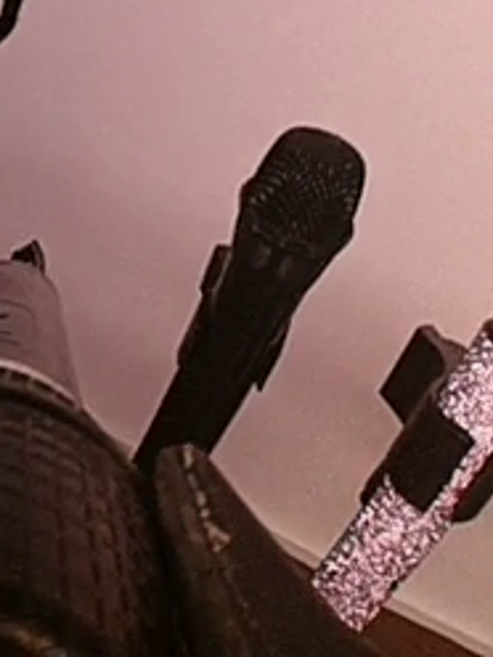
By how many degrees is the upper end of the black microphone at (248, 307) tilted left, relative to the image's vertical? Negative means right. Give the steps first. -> Ends: upper (331, 133); lower (154, 475)
Result: -27
